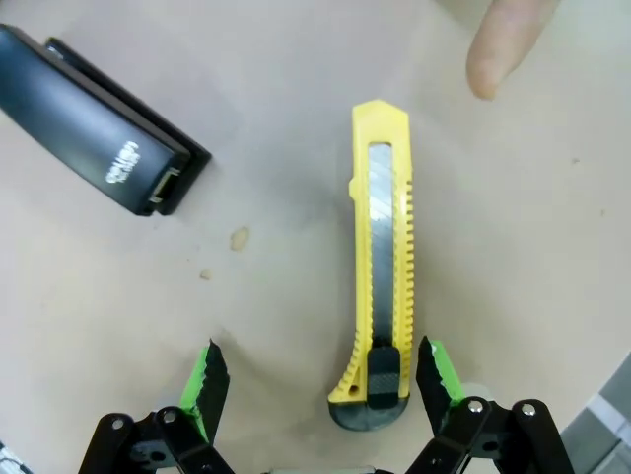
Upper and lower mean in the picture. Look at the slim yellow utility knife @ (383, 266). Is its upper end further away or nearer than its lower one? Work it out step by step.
Ends: upper (380, 101); lower (377, 431)
Axis, lower to upper (right, down, forward): [-0.02, -0.99, -0.11]
Result: Nearer.

